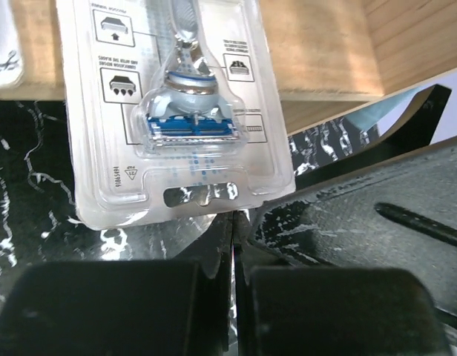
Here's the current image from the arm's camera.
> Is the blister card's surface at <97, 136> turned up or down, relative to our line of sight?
up
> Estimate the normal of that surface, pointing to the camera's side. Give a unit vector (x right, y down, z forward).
(0.46, -0.24, -0.86)
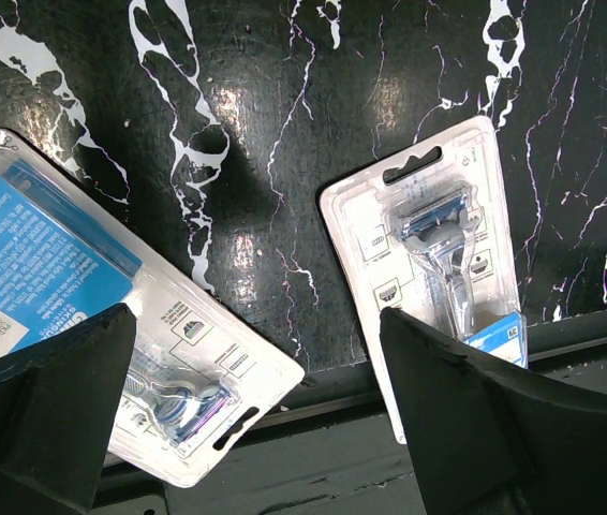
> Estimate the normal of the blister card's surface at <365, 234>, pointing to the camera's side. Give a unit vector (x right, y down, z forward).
(0.35, 0.34, -0.87)
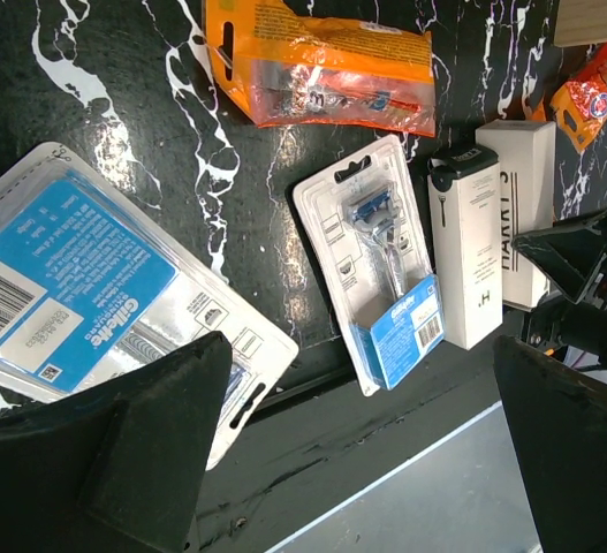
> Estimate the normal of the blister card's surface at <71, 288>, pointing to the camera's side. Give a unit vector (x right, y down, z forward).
(0.50, 0.23, -0.83)
